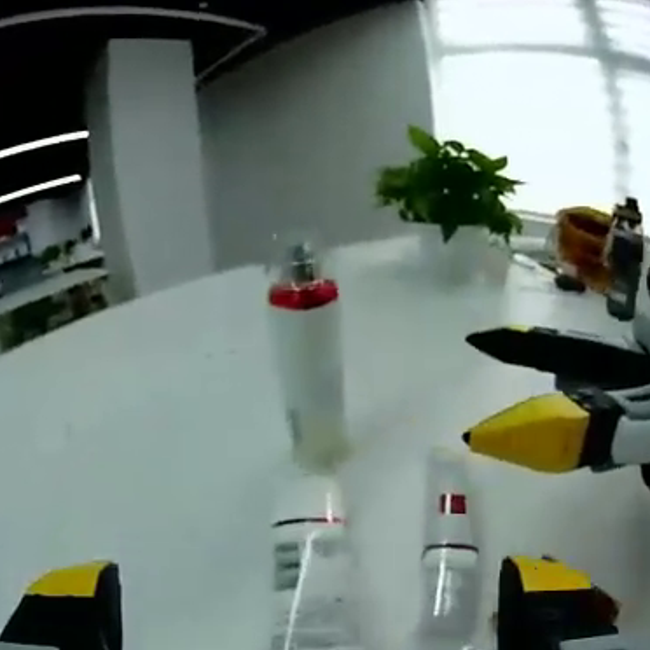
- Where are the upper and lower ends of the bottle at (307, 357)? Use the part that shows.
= (294, 244) and (318, 470)
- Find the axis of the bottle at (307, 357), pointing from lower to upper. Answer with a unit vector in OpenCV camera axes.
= x=-0.08, y=-0.96, z=-0.27
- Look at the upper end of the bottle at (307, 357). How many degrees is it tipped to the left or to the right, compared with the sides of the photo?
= Left by 6°
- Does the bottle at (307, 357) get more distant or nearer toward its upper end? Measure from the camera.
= Nearer
